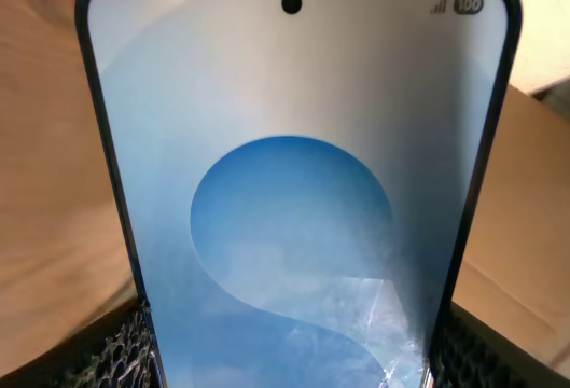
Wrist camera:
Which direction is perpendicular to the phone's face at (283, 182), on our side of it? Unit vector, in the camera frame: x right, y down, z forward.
x=-0.07, y=0.39, z=-0.92

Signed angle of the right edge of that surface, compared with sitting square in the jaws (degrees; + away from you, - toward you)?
-2

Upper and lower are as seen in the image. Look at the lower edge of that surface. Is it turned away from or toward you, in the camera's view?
Away

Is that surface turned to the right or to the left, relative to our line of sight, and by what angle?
Left by 5°

